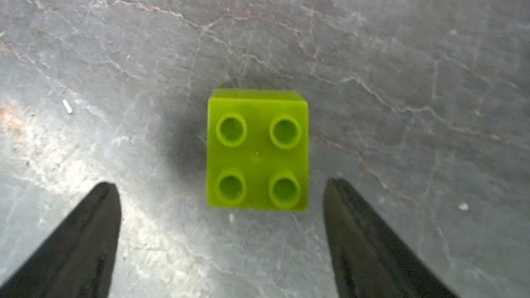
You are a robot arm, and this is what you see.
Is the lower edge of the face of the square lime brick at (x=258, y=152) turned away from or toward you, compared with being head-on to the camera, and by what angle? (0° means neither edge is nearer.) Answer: 18 deg away from me
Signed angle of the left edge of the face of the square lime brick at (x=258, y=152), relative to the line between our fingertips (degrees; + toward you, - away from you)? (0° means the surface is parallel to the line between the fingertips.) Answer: -6
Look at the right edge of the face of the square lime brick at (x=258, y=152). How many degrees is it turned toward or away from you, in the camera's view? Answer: 1 deg away from me
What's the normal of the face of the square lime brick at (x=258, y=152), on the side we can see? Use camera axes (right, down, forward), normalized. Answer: [0.03, 0.31, -0.95]
